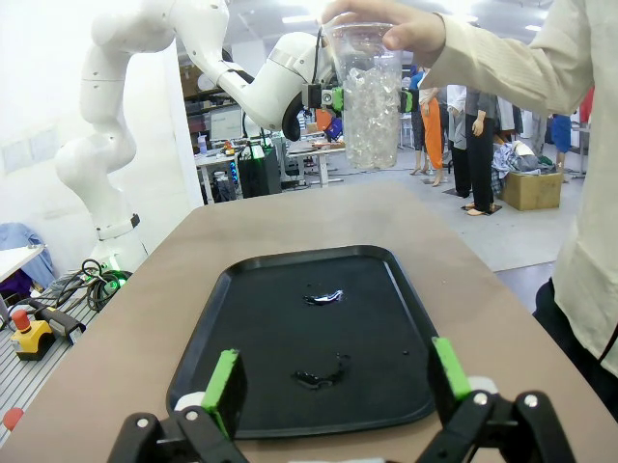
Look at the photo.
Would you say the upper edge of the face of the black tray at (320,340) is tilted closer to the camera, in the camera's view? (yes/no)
no
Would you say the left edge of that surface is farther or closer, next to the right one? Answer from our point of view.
farther
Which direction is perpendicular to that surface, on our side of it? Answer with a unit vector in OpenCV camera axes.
x=-0.15, y=-0.92, z=-0.35
